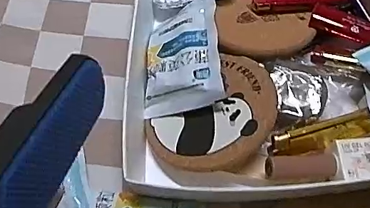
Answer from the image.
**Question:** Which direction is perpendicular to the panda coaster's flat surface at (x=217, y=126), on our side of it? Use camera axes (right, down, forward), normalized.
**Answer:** (-0.38, -0.52, -0.76)

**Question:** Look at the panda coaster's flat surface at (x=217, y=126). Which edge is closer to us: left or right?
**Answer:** right

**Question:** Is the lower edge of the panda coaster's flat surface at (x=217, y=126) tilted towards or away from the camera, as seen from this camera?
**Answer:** towards

